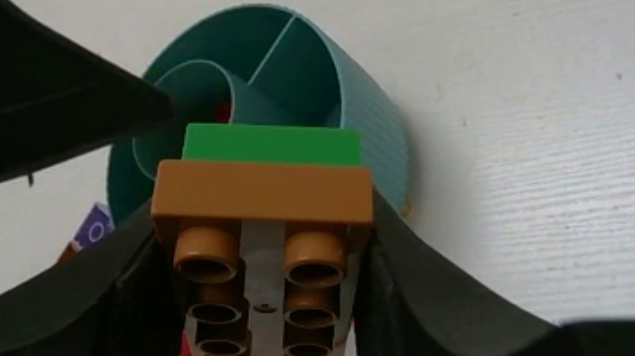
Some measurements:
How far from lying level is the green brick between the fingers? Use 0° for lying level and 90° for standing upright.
34 degrees
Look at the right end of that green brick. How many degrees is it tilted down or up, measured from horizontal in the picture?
3 degrees down
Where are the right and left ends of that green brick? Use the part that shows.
(361, 149) and (183, 140)
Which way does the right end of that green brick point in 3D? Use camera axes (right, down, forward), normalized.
(1.00, 0.05, 0.05)
